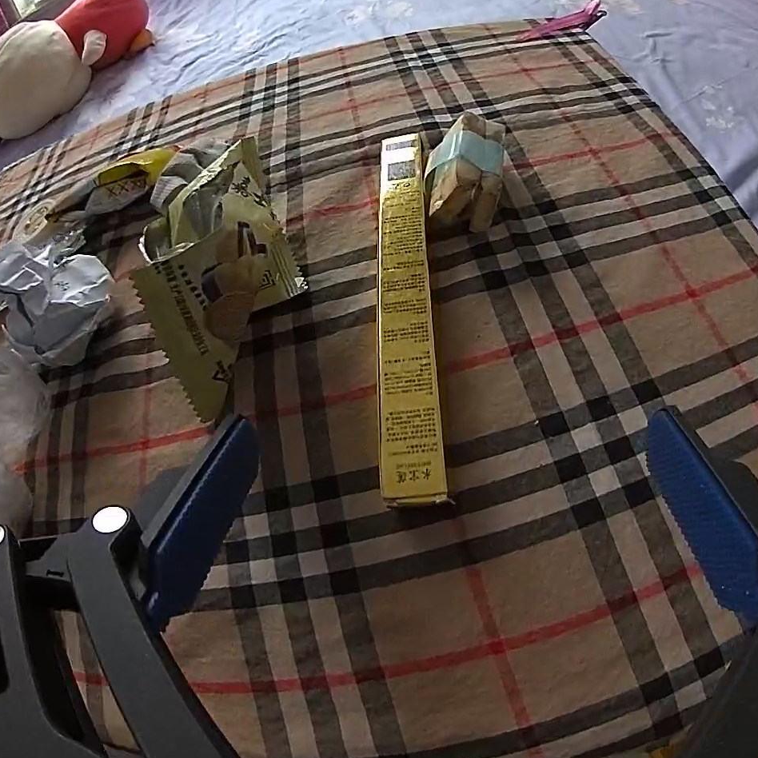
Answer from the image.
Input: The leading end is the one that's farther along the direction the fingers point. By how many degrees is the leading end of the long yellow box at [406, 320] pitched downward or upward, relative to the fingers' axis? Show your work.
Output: Ends: upper [403, 135]; lower [413, 505]
Axis, lower to upper (right, down, forward): (0.00, -0.89, 0.46)
Fingers: (0.14, -0.45, 0.88)
Result: 37 degrees upward
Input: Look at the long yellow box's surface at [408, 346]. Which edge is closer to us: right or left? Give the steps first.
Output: Normal (right, down, forward): (-0.21, -0.45, -0.87)
Result: The right edge
